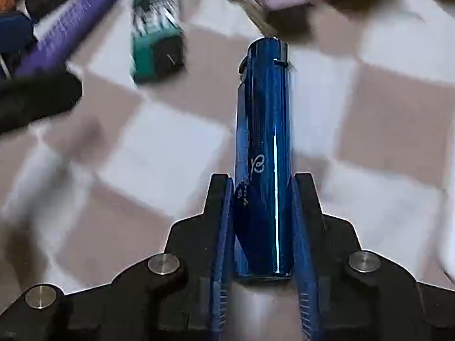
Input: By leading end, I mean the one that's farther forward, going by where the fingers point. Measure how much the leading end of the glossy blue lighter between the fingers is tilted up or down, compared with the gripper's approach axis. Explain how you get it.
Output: Ends: upper (266,36); lower (259,283)
Axis, lower to upper (right, down, forward): [0.07, -0.93, 0.37]
Fingers: [0.08, -0.46, 0.89]
Result: Up by 41 deg
